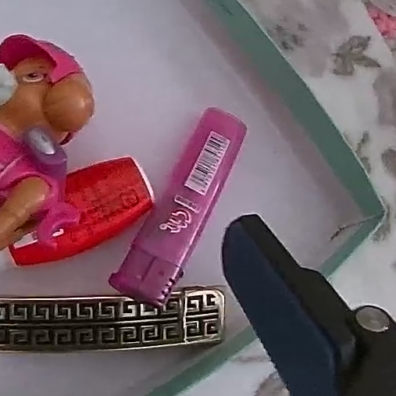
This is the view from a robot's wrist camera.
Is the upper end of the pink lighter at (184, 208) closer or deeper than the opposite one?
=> deeper
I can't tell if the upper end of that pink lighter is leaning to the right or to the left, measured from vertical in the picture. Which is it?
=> right
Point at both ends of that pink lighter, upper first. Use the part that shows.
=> (227, 113) and (134, 299)
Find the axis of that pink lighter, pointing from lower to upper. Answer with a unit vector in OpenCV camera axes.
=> (0.37, -0.80, 0.47)
